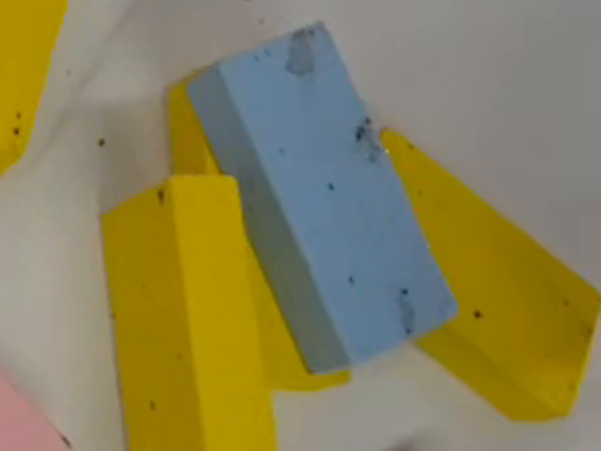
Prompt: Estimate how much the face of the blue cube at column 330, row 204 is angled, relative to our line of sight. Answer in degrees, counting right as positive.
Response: 38

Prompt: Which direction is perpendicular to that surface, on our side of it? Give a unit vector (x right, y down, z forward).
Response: x=0.58, y=-0.24, z=-0.78

